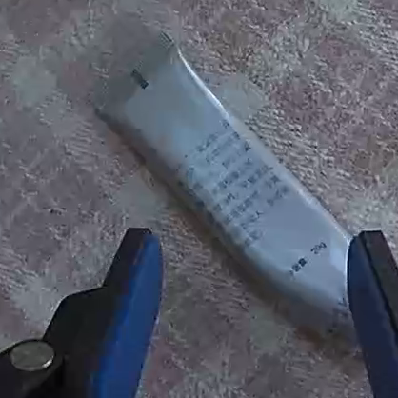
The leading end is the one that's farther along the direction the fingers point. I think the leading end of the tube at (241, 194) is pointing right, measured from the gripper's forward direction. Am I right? no
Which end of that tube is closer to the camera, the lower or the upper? the lower end
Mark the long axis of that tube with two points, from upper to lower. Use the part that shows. (125, 66) and (360, 319)
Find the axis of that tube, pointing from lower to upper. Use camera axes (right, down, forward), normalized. [-0.65, -0.73, 0.22]
